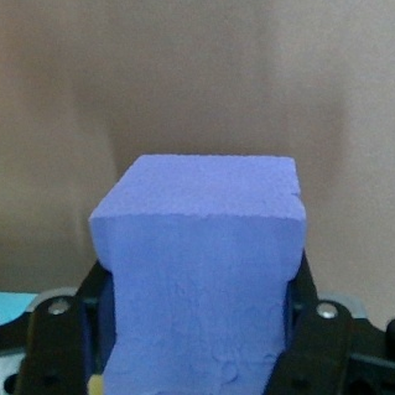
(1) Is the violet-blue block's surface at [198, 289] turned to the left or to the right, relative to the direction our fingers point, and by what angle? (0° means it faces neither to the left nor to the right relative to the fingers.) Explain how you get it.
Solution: Normal (right, down, forward): x=-0.10, y=0.37, z=-0.92
Fingers: x=0.08, y=-0.28, z=0.96
Result: 2° to the left
